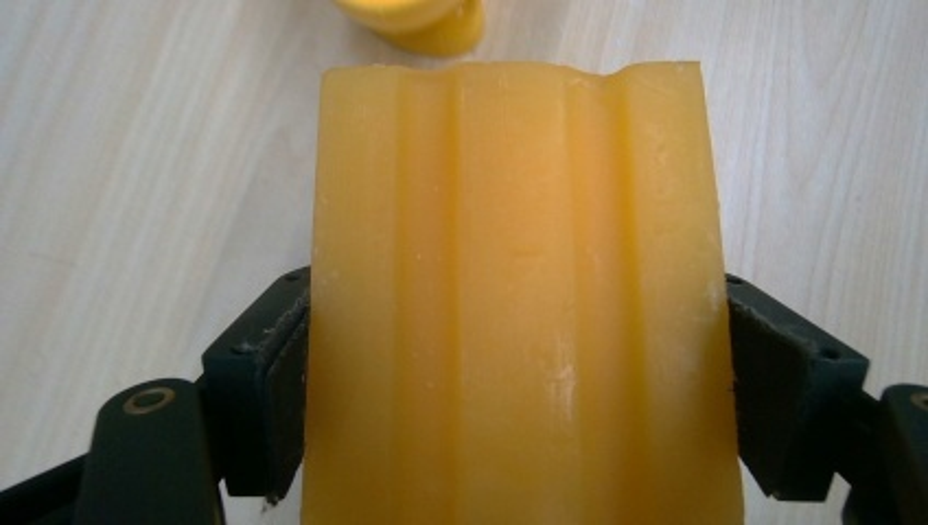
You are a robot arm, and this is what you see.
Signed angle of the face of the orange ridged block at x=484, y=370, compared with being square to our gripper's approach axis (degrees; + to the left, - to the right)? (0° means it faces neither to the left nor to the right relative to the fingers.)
1
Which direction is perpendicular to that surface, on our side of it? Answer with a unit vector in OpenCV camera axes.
x=-0.02, y=-0.14, z=-0.99
